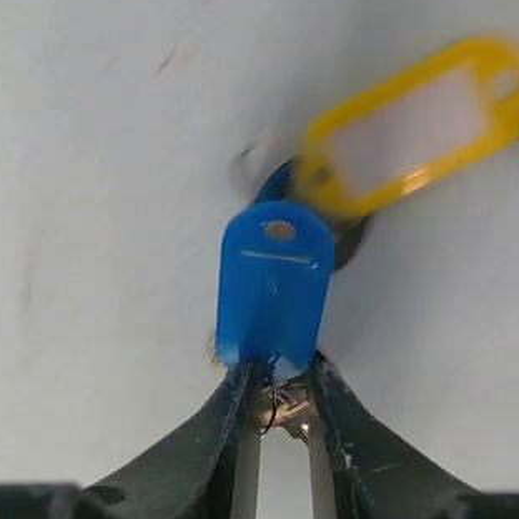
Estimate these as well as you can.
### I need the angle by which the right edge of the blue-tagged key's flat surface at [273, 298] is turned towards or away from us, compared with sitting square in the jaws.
towards by 4 deg

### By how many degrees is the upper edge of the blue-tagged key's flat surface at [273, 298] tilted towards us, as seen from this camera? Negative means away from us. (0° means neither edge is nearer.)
23

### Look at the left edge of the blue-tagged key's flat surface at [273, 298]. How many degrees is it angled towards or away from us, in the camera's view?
away by 6 deg

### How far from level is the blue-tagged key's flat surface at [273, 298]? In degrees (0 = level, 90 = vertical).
1 deg

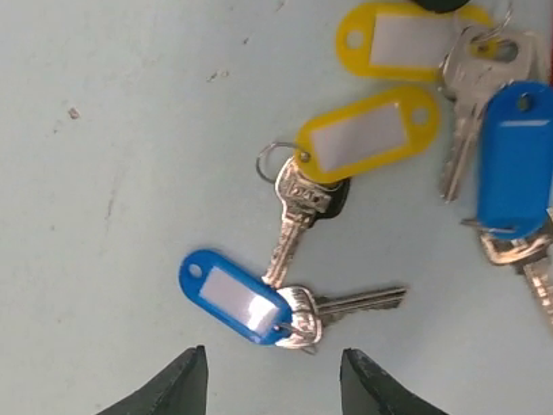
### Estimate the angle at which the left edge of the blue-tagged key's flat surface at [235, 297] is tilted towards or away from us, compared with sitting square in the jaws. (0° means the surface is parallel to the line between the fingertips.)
away by 11 deg

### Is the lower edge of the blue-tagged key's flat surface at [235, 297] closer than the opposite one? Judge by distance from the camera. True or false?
false

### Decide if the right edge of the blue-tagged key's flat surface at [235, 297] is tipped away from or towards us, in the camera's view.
towards

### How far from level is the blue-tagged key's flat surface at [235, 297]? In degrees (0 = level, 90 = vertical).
4 deg

